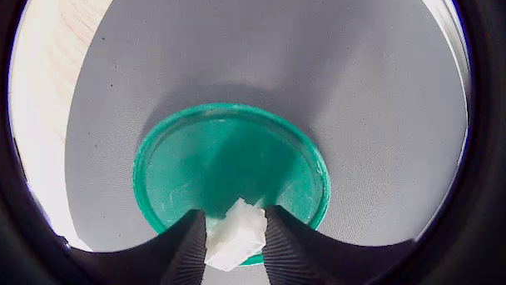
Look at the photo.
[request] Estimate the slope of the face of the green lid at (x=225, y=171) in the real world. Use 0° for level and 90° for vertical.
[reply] 1°.
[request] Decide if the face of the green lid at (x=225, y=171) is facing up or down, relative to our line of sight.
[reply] Down.
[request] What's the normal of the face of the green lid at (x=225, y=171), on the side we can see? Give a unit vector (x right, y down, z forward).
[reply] x=0.00, y=0.27, z=-0.96
